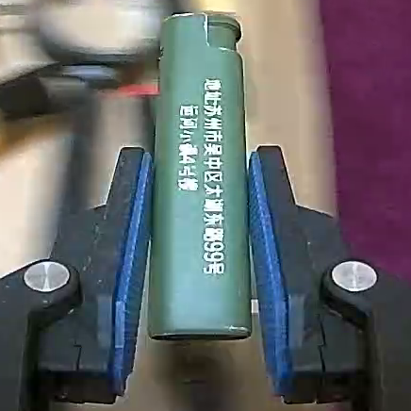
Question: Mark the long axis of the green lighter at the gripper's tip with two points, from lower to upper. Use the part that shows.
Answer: x=195, y=342 and x=204, y=12

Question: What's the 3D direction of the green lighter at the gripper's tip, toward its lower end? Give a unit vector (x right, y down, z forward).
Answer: (-0.02, 0.97, -0.23)

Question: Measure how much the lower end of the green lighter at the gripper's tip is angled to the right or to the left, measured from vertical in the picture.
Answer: 2° left

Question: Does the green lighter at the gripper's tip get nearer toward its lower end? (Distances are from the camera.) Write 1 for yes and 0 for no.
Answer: 1

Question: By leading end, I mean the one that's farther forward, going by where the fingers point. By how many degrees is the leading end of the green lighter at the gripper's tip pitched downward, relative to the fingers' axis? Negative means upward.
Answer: -43

